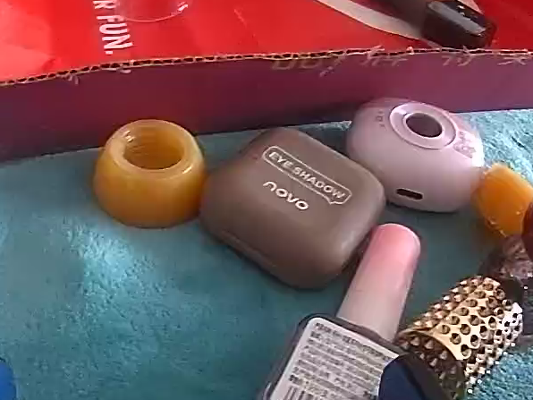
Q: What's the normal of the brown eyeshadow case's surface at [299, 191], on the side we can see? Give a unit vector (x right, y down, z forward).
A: (0.18, -0.66, -0.73)
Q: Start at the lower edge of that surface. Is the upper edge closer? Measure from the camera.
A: no
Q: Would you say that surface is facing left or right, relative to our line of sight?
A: right
